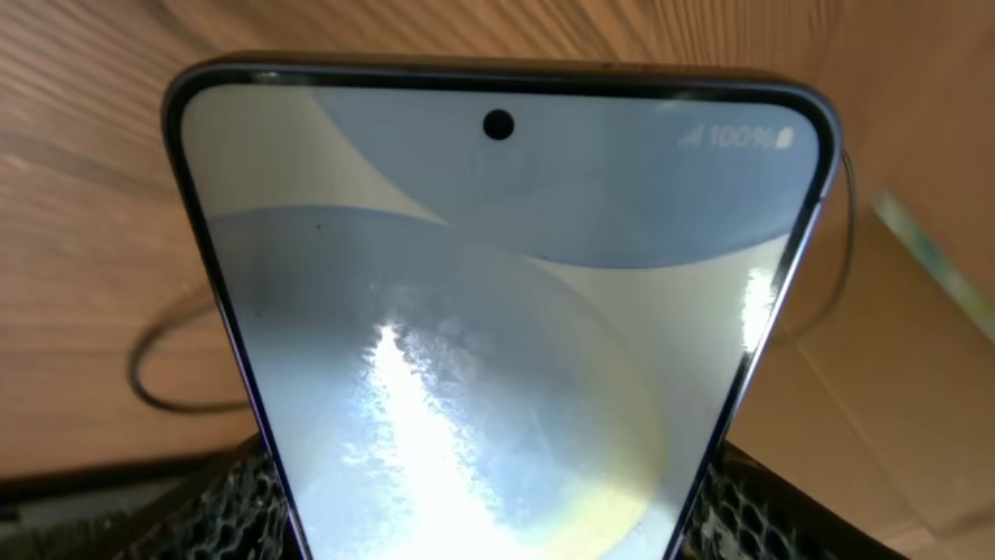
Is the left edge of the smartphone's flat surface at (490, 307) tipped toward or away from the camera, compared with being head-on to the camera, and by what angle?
away by 3 deg
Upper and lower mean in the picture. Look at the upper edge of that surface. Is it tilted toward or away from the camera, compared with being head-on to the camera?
toward
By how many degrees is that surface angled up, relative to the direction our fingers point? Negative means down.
-3
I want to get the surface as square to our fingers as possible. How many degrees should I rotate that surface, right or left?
turn it right by 2 deg
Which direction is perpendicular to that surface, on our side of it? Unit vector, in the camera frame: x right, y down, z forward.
x=-0.04, y=0.49, z=-0.87
